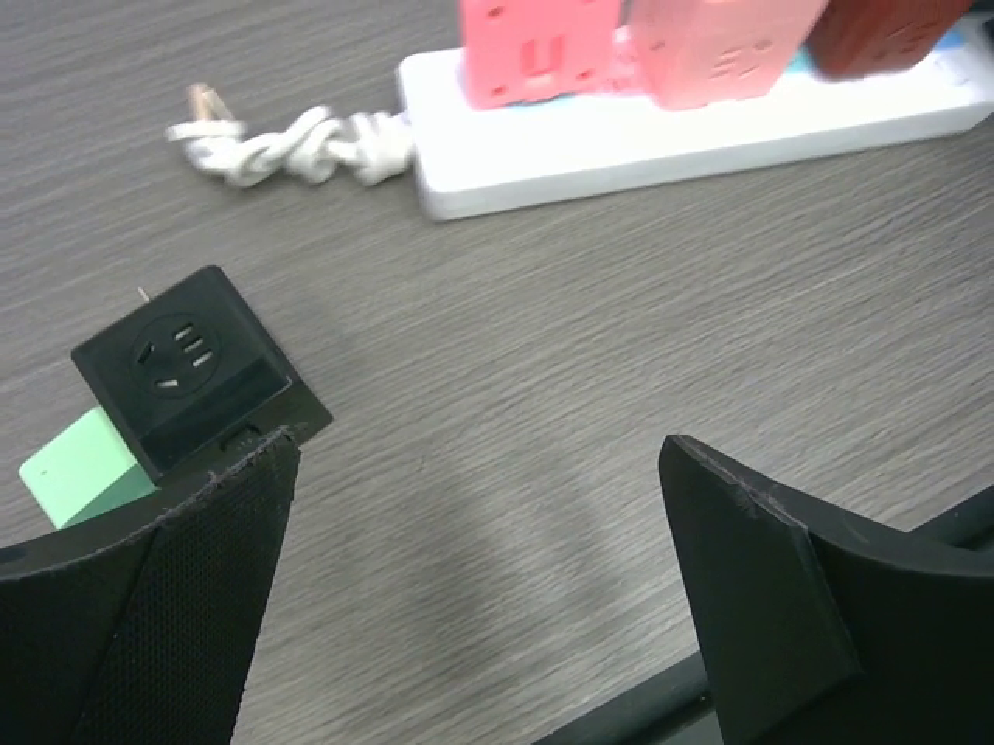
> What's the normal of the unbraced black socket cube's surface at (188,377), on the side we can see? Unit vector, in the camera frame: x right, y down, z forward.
[0.03, -0.30, -0.95]
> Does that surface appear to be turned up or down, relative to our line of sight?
up
